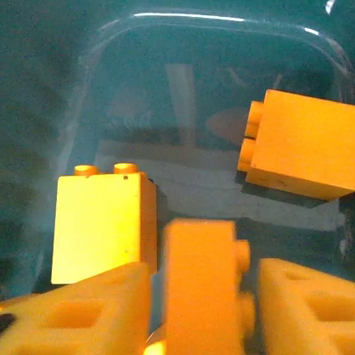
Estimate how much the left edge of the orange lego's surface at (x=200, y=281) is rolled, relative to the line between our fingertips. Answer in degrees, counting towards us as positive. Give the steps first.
Normal (right, down, forward): (-0.11, -0.41, -0.91)
Line between the fingertips: (1.00, -0.02, -0.07)
Result: -2
